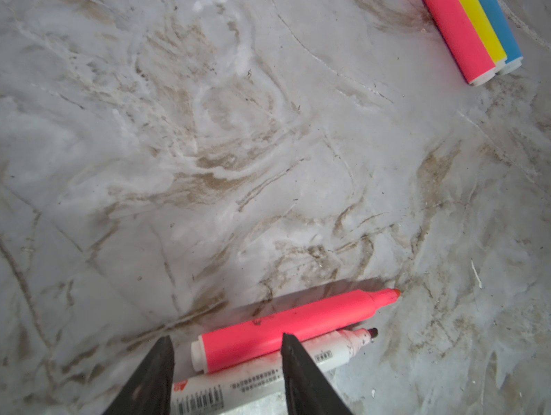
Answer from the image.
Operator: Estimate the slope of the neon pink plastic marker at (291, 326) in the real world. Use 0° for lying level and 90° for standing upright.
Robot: 0 degrees
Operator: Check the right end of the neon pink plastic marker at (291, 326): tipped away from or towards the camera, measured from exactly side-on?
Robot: away
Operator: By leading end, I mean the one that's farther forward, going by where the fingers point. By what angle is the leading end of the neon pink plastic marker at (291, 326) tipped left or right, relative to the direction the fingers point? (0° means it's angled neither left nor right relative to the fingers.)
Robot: right by 74 degrees
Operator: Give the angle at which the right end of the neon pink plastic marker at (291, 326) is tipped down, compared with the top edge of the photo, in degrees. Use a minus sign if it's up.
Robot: -18
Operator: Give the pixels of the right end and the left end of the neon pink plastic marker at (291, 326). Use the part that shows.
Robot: (399, 291) and (191, 359)
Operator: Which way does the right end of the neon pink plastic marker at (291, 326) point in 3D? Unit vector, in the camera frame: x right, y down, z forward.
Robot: [0.89, -0.16, 0.42]
